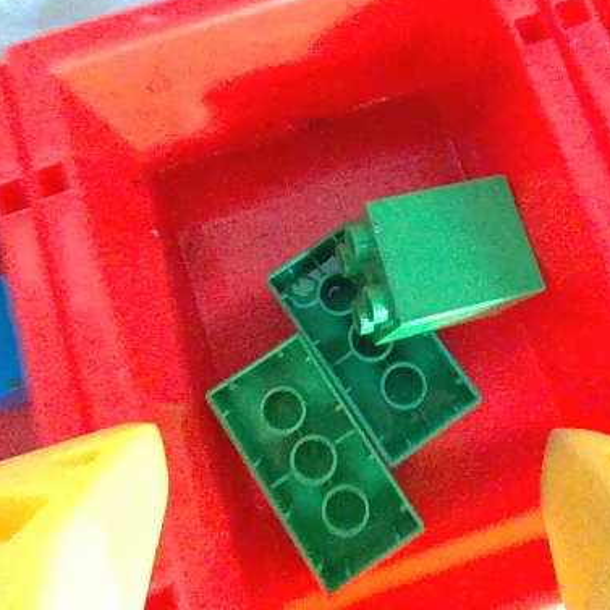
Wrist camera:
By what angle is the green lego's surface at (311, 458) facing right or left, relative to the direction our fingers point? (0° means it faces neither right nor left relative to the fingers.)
Left by 1°

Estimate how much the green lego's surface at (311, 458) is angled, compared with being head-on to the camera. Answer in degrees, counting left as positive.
5

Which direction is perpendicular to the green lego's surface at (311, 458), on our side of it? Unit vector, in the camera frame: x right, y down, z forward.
(-0.09, -0.07, -0.99)

